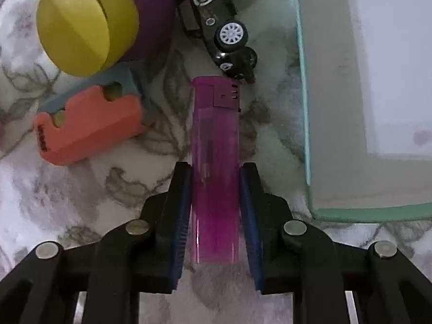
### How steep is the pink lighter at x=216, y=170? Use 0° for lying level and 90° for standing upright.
1 degree

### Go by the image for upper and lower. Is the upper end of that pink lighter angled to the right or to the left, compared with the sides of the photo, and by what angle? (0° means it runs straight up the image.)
1 degree right

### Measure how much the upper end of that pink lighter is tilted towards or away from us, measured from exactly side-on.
2 degrees towards

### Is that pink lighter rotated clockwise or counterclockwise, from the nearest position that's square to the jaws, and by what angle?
0 degrees

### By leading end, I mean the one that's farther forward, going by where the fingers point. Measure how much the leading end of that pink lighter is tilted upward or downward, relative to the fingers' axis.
62 degrees up

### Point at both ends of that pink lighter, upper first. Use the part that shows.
x=216, y=76 and x=215, y=263

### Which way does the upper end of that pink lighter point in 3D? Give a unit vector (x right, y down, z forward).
[0.01, -1.00, -0.01]

